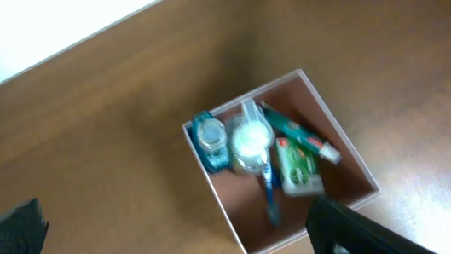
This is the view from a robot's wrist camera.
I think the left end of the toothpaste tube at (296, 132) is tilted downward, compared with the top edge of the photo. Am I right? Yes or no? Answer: no
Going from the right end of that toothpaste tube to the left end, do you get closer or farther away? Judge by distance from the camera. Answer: farther away
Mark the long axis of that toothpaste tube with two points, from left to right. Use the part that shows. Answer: (258, 106) and (339, 160)
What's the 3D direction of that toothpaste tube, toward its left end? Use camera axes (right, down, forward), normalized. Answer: x=-0.69, y=-0.55, z=0.46
